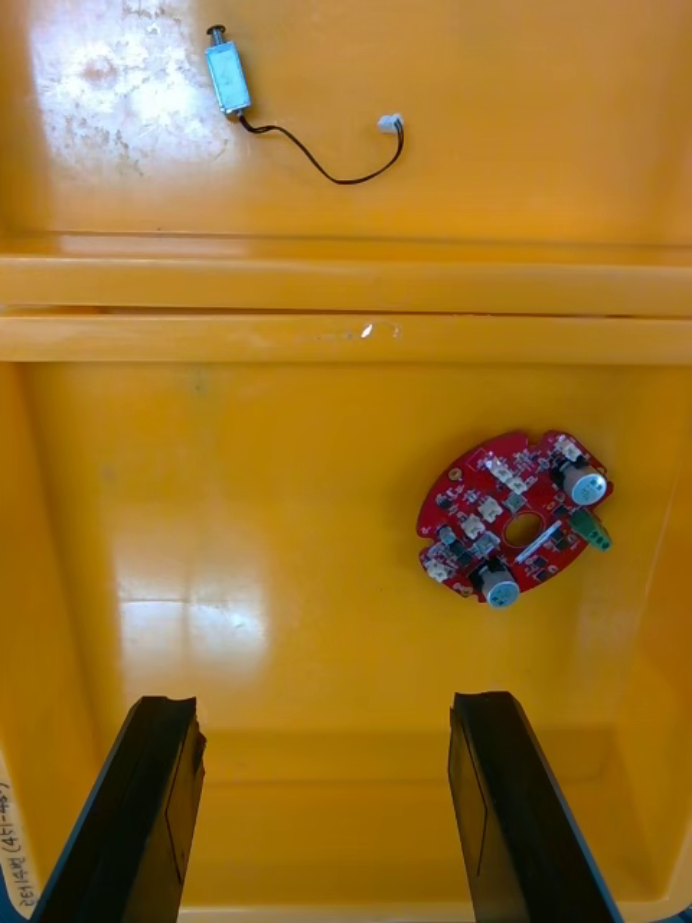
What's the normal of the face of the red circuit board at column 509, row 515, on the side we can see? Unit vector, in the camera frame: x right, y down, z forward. (0.17, 0.45, -0.88)
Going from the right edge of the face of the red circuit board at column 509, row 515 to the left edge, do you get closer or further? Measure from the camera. Closer.
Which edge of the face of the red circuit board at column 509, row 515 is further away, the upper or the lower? The lower edge.
